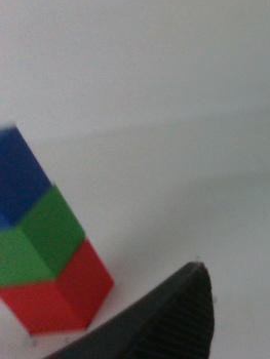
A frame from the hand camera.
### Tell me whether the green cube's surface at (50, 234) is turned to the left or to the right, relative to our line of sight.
To the right.

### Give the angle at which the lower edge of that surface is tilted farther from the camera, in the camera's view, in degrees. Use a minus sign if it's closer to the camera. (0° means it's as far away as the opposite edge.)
-6

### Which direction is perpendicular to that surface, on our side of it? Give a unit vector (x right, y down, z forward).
(0.84, -0.12, -0.53)

